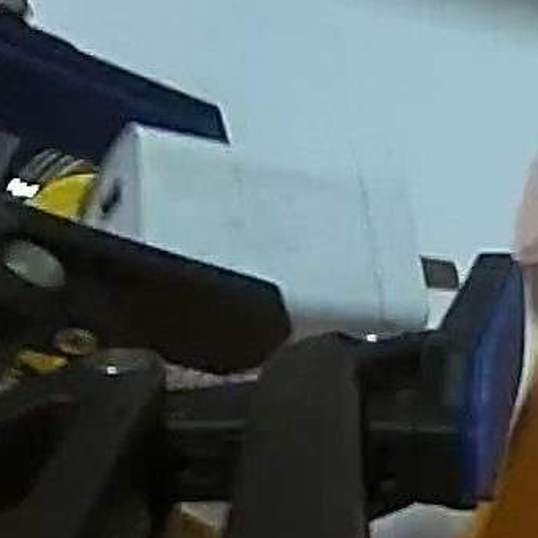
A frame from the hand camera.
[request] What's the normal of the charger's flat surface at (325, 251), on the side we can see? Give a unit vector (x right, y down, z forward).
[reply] x=0.48, y=-0.39, z=-0.78
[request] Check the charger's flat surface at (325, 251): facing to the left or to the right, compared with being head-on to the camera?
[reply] To the right
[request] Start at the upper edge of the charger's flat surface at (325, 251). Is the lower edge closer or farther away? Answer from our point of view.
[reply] Closer
